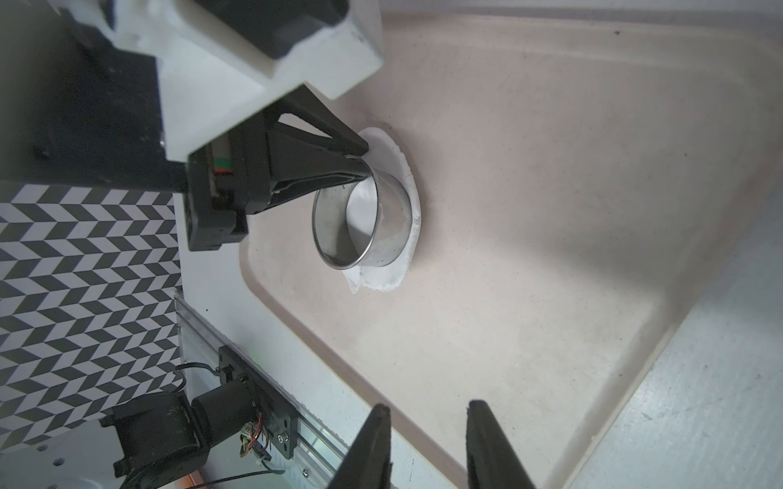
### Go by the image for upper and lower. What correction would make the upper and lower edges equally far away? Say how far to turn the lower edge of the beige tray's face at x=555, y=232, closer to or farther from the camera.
Turn it closer to the camera by 6 degrees

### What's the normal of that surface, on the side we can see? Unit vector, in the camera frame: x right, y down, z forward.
[-0.58, 0.14, -0.80]

